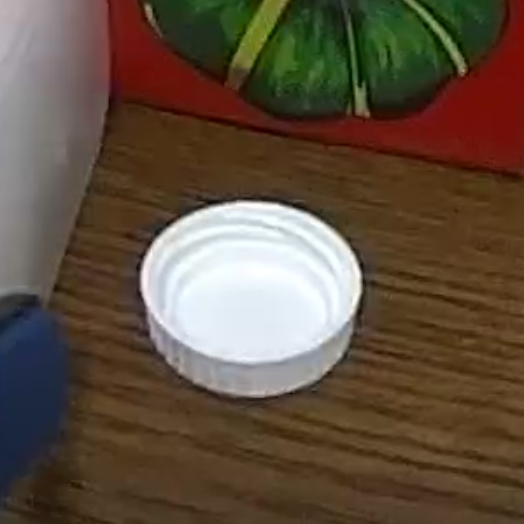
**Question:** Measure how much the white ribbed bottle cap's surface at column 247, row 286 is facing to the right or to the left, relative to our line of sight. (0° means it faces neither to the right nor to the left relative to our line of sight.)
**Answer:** 1 deg left

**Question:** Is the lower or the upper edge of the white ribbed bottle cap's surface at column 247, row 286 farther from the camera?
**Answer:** Upper

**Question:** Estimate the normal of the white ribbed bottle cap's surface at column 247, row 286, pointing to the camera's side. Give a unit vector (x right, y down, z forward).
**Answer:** [0.00, -0.67, -0.74]

